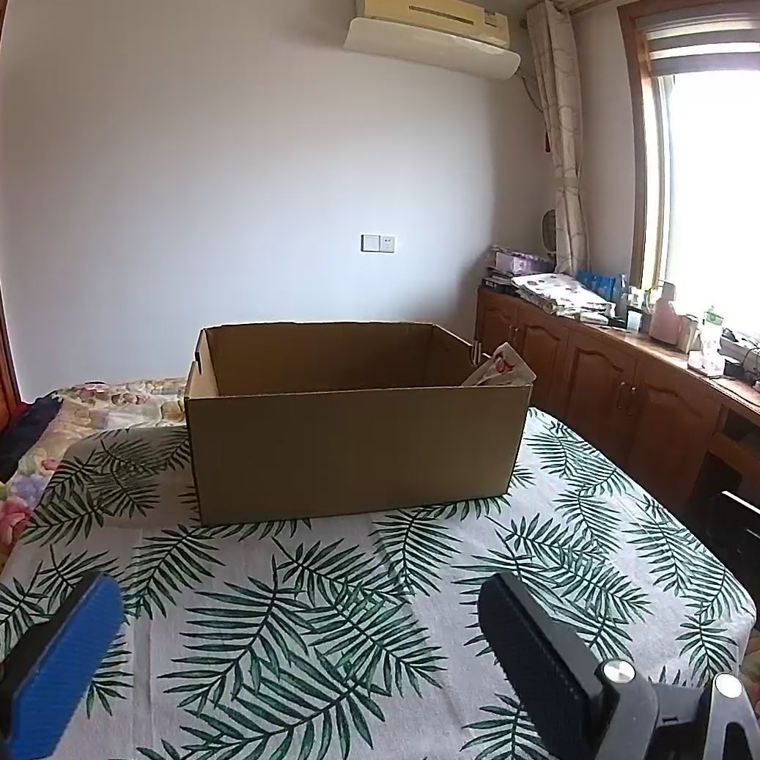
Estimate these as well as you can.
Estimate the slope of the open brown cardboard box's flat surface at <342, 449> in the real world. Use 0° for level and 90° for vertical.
87 degrees

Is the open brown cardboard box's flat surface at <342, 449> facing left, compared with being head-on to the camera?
No

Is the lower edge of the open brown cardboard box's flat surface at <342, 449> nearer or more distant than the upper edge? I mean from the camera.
More distant

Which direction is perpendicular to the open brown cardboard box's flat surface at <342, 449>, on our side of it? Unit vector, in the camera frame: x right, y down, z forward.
[0.30, 0.38, -0.87]

